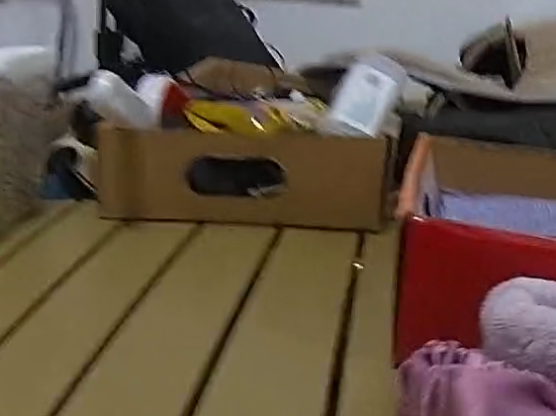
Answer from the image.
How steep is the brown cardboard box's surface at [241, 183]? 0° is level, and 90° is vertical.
88°

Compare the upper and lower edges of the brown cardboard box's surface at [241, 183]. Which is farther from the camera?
lower

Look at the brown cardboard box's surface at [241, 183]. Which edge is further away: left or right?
left

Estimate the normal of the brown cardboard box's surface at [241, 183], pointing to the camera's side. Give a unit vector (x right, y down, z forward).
(-0.14, 0.32, -0.94)

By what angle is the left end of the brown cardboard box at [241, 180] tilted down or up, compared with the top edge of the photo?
4° up

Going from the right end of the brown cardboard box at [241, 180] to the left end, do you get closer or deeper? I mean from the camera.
deeper

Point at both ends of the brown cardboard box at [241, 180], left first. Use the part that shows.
[96, 172] and [388, 192]

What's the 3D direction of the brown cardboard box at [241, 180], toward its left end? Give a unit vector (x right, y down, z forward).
(-0.99, -0.09, 0.12)

